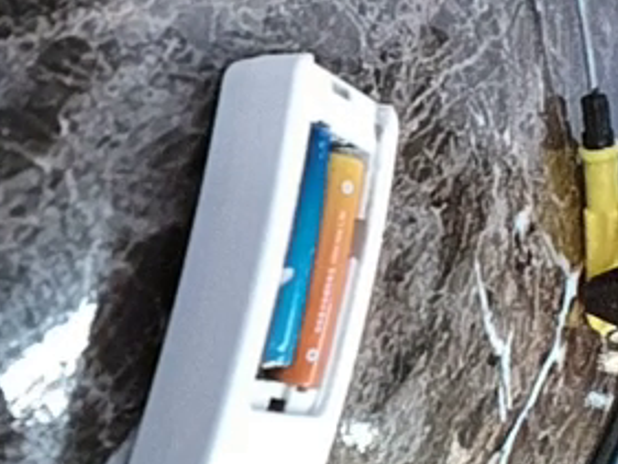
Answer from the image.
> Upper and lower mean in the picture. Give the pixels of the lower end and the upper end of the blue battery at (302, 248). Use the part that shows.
(274, 370) and (322, 124)
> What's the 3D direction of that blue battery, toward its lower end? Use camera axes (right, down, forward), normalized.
[-0.18, 0.97, -0.16]
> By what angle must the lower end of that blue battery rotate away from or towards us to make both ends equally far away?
Turn it 8° away from us
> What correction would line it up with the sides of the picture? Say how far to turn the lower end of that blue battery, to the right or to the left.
Turn it 11° right
